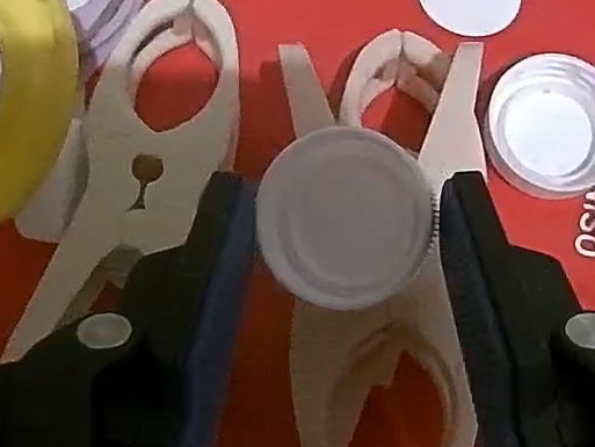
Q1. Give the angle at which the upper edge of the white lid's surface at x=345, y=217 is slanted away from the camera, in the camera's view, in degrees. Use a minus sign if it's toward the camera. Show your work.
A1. Normal (right, down, forward): [-0.18, -0.12, -0.98]
Result: 7

